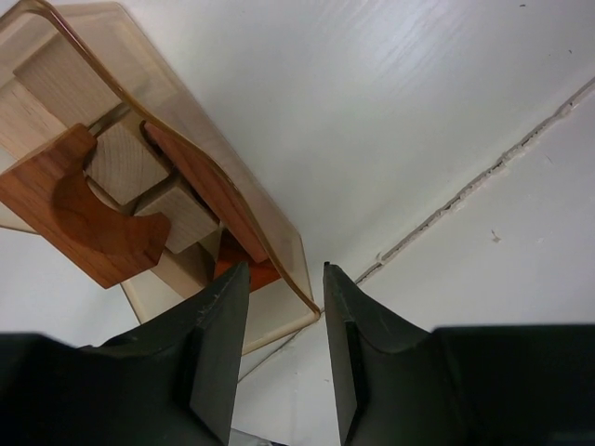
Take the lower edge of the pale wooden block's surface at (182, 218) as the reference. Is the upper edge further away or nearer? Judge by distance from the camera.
nearer

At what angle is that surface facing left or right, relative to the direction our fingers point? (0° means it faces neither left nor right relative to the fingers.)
6 degrees right

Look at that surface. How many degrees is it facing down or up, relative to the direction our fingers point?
16 degrees up

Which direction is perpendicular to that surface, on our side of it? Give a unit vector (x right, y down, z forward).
(0.10, 0.55, -0.83)

